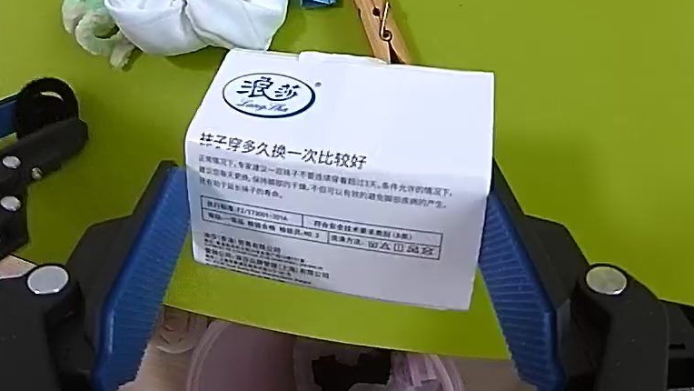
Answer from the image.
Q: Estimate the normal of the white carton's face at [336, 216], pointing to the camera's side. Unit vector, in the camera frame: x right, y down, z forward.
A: (-0.21, 0.50, -0.84)
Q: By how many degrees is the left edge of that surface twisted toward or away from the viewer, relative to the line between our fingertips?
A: away from the viewer by 15 deg
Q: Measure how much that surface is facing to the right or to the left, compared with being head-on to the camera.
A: to the left by 15 deg
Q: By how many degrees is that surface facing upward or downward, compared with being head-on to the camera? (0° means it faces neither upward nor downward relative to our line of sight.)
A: downward by 33 deg
